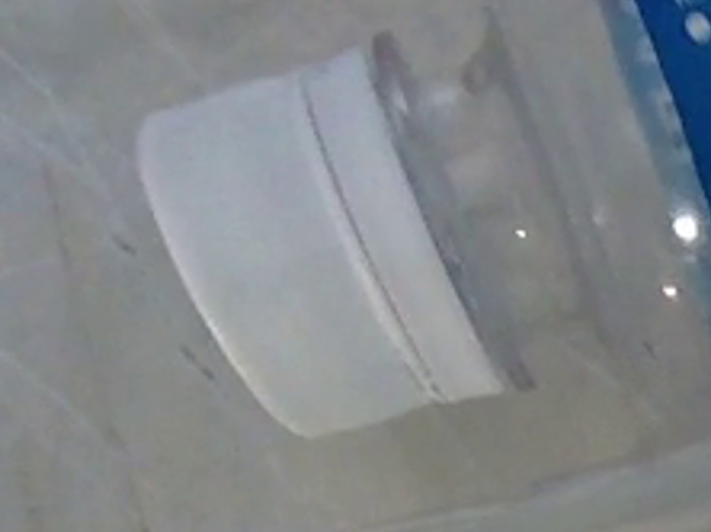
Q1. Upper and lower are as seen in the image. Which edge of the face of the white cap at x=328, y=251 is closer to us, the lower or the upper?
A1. Lower.

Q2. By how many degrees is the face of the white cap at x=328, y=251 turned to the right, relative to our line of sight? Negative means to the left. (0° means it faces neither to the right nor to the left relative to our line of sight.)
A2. -23

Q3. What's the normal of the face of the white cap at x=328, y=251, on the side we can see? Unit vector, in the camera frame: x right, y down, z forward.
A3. (-0.37, -0.17, -0.91)

